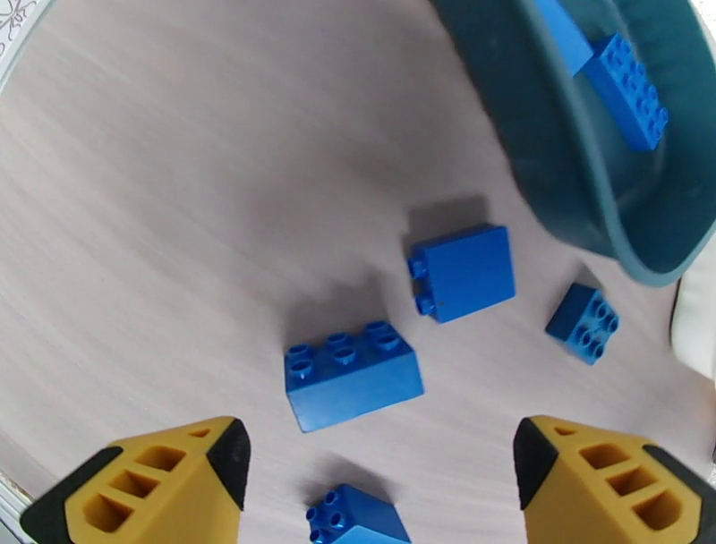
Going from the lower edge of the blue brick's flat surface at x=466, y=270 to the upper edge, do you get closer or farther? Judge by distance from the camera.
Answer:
closer
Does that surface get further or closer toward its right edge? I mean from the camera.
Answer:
further
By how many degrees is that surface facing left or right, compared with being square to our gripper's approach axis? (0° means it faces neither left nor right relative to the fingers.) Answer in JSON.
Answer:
{"direction": "right", "degrees": 13}
